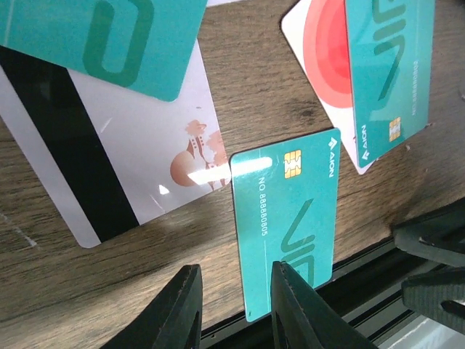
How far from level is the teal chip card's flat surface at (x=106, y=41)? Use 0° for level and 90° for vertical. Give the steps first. Normal (right, down, forward): [0.46, 0.32, -0.83]
Up: [0.47, 0.32, -0.82]
Result: 0°
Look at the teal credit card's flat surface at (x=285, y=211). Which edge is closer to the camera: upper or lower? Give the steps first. Normal (right, down, forward): [0.46, 0.31, -0.83]
Result: the upper edge
